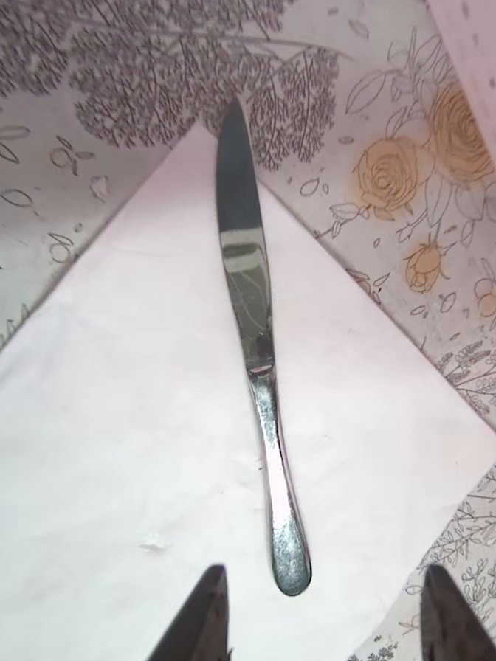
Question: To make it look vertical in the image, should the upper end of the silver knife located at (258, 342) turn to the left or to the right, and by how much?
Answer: Turn it right by 8°

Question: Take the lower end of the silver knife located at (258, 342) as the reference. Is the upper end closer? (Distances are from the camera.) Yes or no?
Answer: Yes

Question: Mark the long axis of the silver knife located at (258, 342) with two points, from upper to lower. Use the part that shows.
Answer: (223, 100) and (295, 596)

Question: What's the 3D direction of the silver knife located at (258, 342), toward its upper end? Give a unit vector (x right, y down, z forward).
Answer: x=-0.16, y=-0.95, z=-0.26

